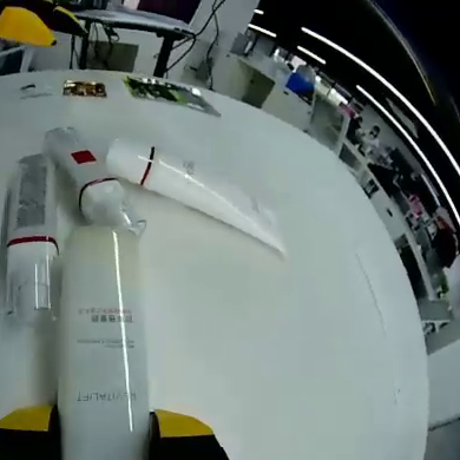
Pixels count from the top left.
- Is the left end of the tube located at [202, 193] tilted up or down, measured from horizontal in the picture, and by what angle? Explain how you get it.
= Ends: left [106, 156]; right [292, 243]
Result: up by 25°
